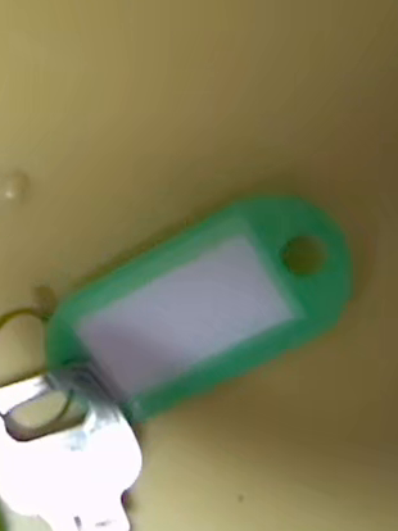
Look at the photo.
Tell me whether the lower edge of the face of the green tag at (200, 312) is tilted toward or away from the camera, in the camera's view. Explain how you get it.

Normal (right, down, forward): x=0.04, y=0.20, z=-0.98
Result: Away

